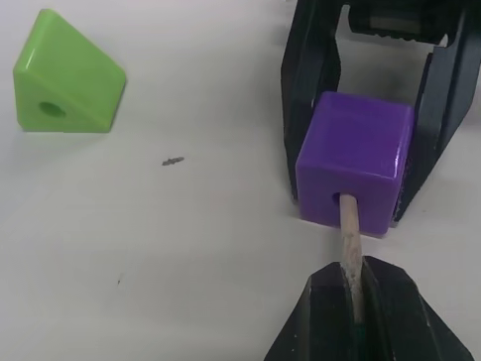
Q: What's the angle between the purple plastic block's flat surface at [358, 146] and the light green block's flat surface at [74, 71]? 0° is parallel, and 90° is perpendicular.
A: 65°
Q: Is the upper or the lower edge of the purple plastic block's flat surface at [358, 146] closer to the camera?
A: Lower
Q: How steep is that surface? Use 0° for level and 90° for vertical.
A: 2°
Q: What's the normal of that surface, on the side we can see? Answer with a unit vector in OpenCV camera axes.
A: [-0.19, -0.59, -0.78]
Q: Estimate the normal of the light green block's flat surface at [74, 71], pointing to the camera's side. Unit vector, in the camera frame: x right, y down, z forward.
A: [0.79, -0.25, -0.55]
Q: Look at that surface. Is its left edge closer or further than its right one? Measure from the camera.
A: Closer
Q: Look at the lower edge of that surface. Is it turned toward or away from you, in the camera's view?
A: Toward
